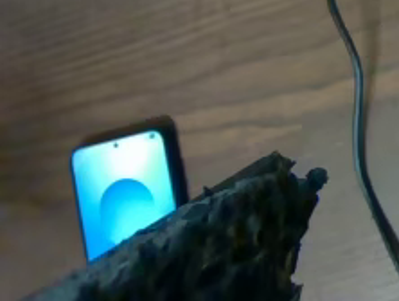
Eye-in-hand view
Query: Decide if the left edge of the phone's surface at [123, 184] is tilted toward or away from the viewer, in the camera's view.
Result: away
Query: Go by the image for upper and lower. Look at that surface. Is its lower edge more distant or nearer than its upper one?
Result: more distant
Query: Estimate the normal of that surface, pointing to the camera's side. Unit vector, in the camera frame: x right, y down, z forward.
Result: (-0.65, 0.19, -0.74)
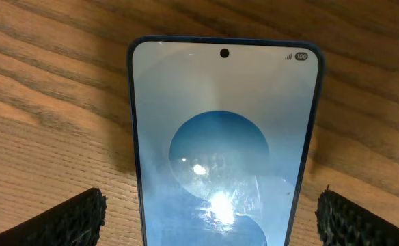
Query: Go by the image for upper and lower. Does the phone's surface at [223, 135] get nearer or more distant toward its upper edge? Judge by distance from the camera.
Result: nearer
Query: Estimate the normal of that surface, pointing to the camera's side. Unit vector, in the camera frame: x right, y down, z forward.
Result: (-0.08, 0.31, -0.95)
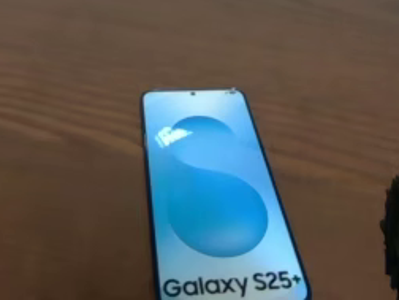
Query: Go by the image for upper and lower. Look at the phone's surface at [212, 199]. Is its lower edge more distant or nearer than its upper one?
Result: nearer
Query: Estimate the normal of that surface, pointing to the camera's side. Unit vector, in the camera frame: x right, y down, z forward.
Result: (0.11, -0.69, -0.71)
